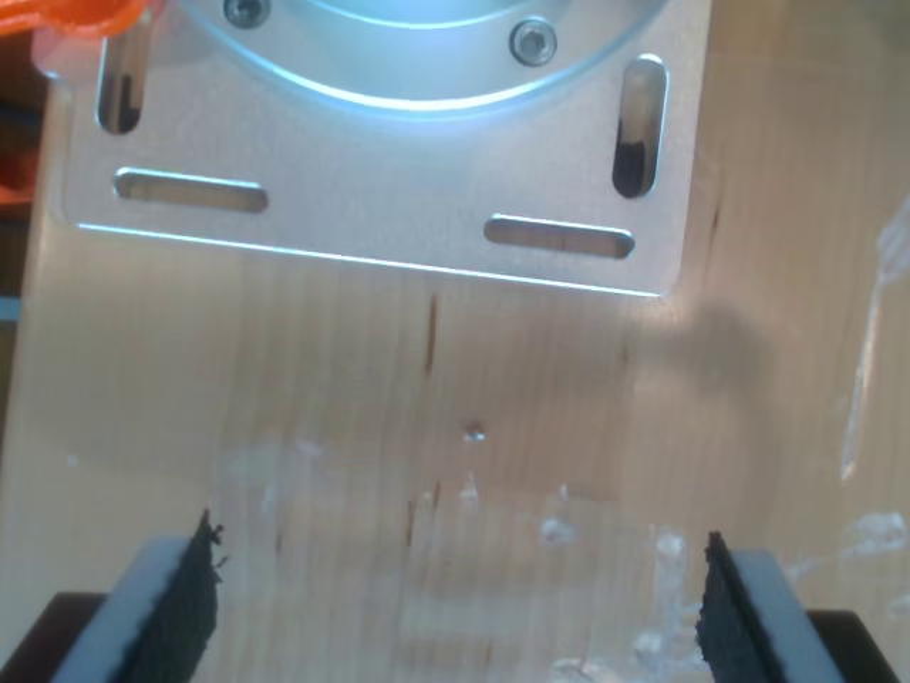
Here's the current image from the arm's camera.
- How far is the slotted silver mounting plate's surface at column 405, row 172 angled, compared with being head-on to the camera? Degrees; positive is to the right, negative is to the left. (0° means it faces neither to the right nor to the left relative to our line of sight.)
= -3
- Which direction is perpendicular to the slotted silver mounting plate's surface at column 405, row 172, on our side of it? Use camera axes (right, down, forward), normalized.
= (0.00, 0.08, -1.00)
